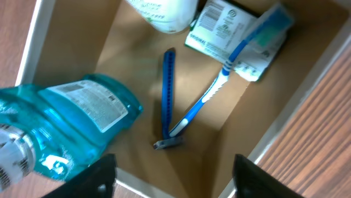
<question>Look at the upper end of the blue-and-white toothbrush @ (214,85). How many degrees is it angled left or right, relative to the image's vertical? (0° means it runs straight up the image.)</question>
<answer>39° right</answer>
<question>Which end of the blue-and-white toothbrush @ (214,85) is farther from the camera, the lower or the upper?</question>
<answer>Lower</answer>
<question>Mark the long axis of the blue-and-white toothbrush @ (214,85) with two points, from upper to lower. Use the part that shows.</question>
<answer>(280,4) and (159,153)</answer>
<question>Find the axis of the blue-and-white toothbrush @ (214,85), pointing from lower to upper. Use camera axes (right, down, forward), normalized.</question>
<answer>[0.50, -0.71, -0.50]</answer>
